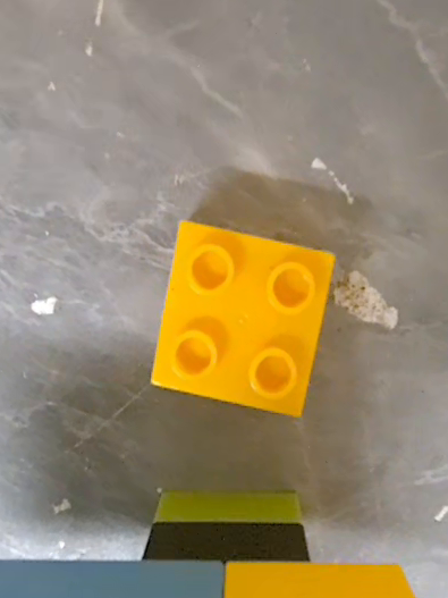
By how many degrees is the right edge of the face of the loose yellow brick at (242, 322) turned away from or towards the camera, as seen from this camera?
away by 6°
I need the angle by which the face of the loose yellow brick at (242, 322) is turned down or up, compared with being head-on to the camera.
down by 9°
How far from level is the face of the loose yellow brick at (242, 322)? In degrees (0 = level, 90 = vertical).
4°
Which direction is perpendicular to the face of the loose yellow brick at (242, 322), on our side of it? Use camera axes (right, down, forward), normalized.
(0.08, 0.12, -0.99)
